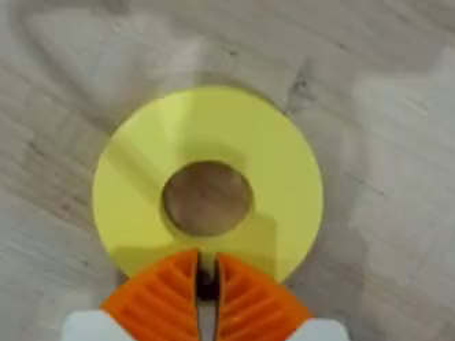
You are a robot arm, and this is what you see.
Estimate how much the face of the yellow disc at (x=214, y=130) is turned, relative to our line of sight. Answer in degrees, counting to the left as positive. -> -3
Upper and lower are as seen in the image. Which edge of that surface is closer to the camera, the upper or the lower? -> Upper.
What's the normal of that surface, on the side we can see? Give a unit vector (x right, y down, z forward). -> x=0.07, y=0.25, z=-0.97
